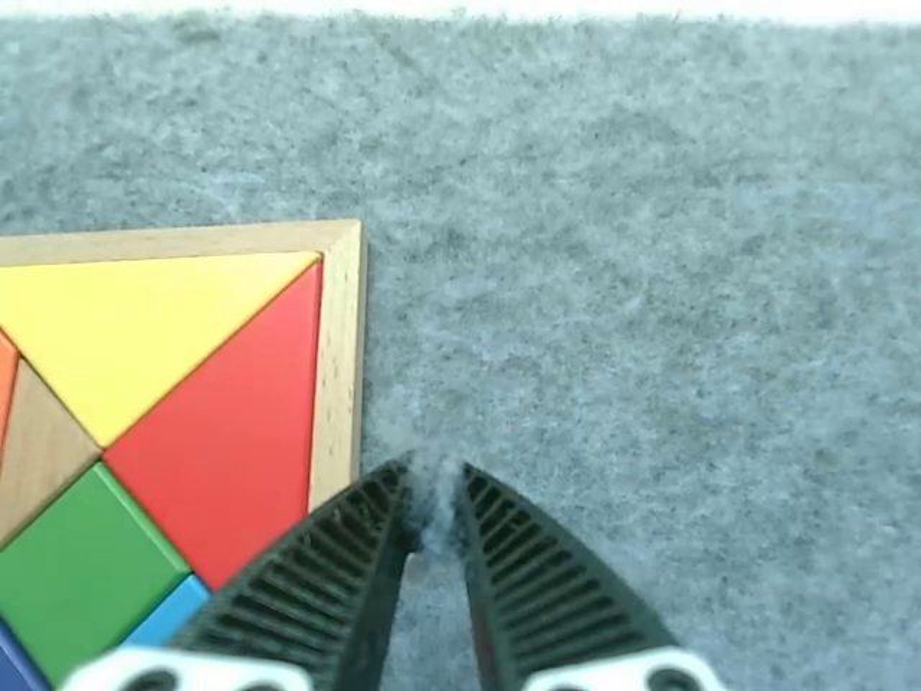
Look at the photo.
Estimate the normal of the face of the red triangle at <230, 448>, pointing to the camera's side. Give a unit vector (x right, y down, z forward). (-0.05, -0.33, -0.94)
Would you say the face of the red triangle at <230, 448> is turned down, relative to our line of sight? No.
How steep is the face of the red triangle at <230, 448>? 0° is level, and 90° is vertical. 1 deg.
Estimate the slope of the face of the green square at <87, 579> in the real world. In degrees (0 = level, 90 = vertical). 0 deg.
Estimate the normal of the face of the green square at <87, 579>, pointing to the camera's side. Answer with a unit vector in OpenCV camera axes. (-0.07, -0.32, -0.94)
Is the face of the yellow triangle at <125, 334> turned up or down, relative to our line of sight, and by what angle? 24 deg up.
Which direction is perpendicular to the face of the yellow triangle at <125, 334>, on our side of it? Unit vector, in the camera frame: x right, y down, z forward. (-0.06, -0.34, -0.94)
